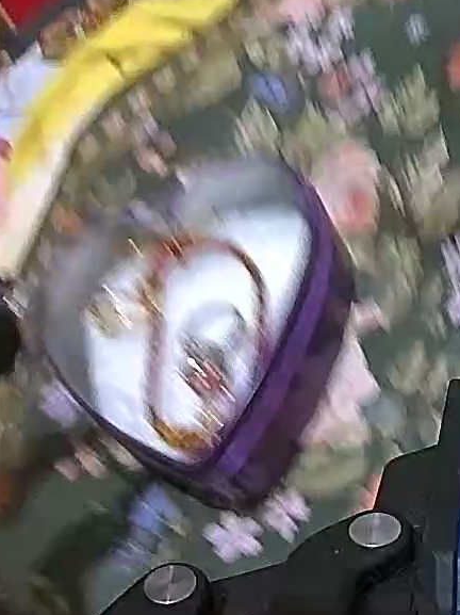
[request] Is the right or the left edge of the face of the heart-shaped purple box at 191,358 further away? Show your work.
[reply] Normal (right, down, forward): x=-0.46, y=-0.53, z=-0.72
Result: left
